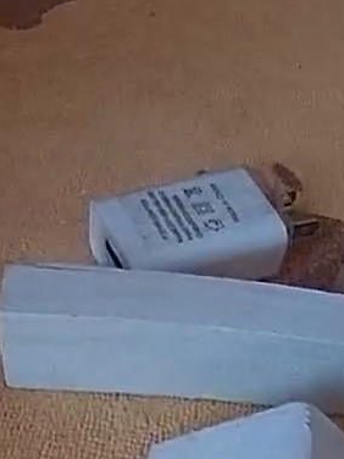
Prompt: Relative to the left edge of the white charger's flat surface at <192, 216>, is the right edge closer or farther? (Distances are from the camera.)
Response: Farther

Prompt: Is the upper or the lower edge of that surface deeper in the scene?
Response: The upper edge

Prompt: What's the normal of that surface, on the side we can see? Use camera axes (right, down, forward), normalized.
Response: x=0.09, y=-0.68, z=-0.72

